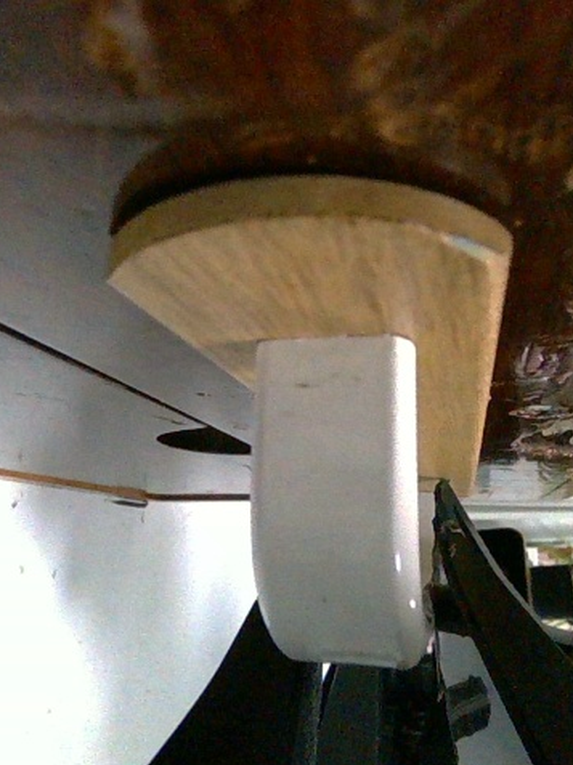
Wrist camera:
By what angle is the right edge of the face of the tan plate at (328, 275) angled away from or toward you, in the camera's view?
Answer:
2° toward
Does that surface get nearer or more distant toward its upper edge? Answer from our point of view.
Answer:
nearer
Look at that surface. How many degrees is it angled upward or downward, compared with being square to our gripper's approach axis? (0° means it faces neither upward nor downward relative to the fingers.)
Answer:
41° down
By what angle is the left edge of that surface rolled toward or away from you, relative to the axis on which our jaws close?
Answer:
1° away
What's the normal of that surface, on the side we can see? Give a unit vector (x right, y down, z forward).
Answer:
(-0.04, 0.94, -0.34)
